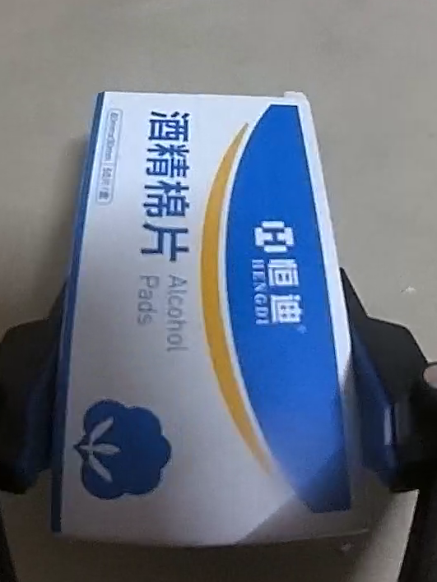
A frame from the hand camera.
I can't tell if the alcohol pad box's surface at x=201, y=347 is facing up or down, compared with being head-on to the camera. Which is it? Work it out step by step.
Normal (right, down, forward): [0.08, -0.41, -0.91]
Result: Up
